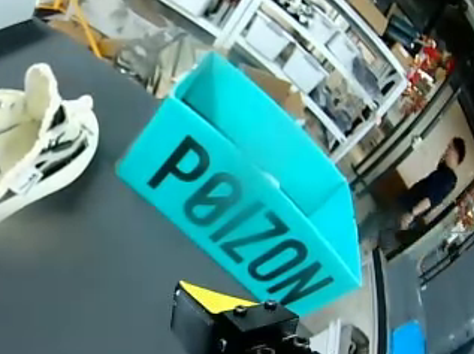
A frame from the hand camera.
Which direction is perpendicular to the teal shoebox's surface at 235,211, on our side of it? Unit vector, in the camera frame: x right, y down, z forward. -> x=-0.17, y=0.49, z=-0.85
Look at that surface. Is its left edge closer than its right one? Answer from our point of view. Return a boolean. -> False
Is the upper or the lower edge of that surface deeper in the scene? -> Lower.
